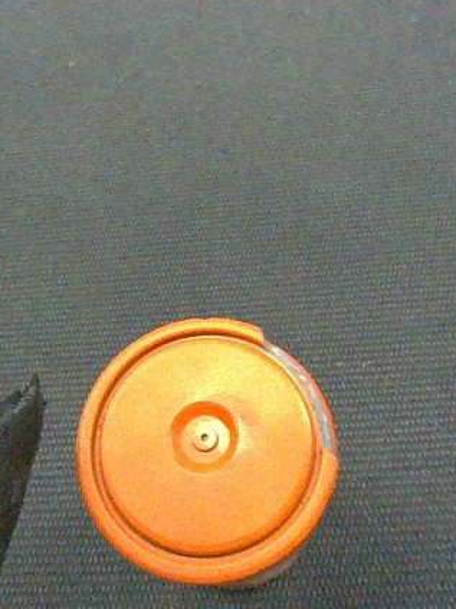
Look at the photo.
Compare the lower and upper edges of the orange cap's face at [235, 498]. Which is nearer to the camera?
the lower edge
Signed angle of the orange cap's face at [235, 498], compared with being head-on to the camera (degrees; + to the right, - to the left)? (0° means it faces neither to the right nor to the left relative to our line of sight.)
-2
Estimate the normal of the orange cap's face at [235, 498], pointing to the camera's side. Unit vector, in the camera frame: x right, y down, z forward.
(-0.05, -0.45, -0.89)
